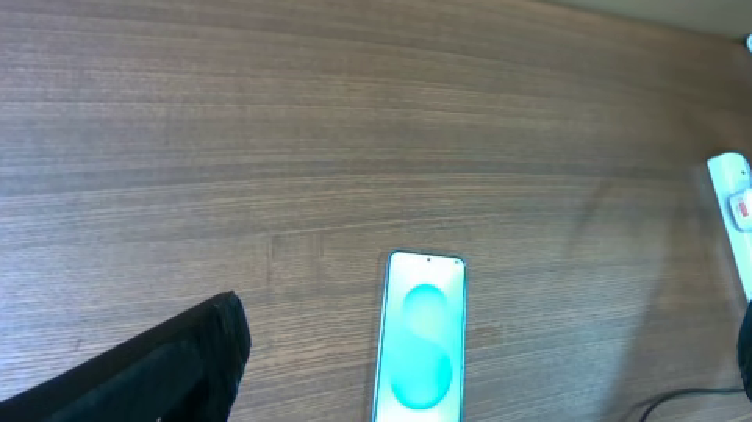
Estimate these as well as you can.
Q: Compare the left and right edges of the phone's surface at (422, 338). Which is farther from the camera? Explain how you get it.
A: Normal (right, down, forward): [0.23, -0.26, -0.94]
Result: right
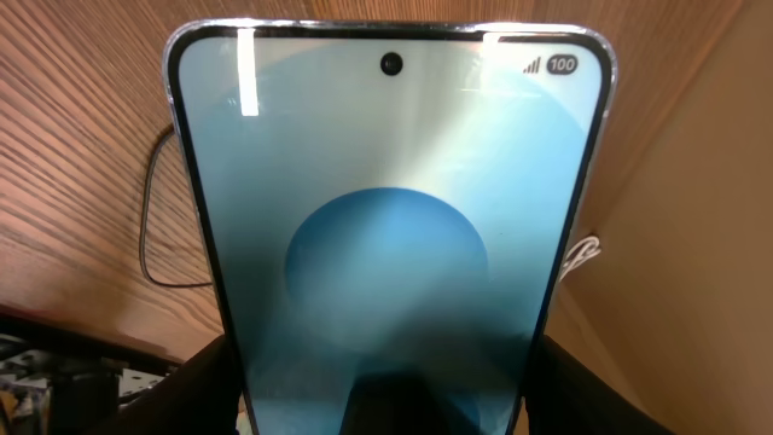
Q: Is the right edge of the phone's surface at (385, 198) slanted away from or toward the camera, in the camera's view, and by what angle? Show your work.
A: Normal (right, down, forward): [0.02, 0.41, -0.91]
Result: 1° away
